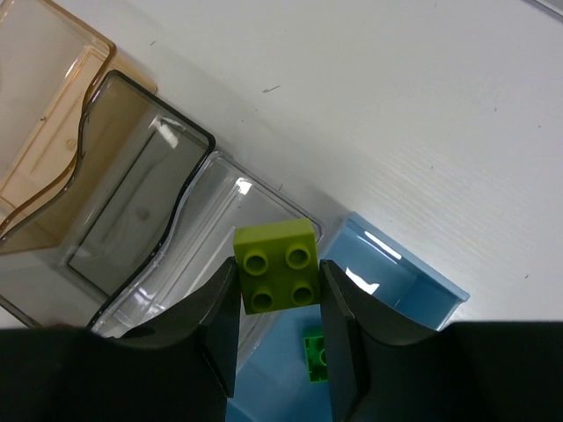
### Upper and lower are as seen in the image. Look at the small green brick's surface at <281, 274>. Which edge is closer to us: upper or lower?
Upper.

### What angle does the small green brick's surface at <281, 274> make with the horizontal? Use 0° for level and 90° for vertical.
19 deg.

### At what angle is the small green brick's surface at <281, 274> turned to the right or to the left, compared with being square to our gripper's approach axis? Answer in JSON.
{"direction": "right", "degrees": 5}

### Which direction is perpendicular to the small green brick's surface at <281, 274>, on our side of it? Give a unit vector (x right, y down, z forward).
[0.06, 0.25, -0.97]

